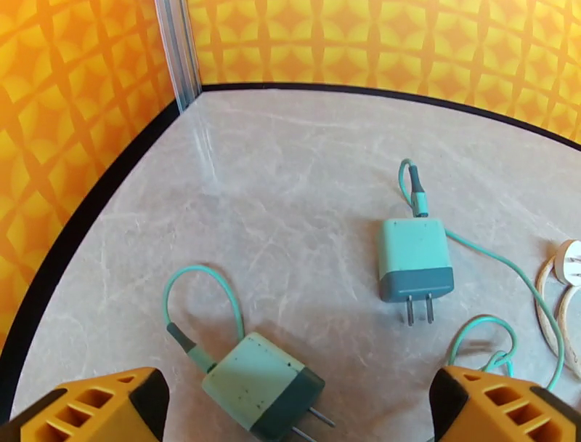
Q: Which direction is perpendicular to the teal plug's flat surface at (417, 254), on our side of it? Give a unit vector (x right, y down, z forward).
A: [-0.10, -0.46, -0.88]
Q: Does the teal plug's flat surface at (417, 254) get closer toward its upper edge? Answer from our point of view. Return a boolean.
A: False
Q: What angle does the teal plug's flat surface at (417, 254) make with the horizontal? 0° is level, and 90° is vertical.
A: 15°.
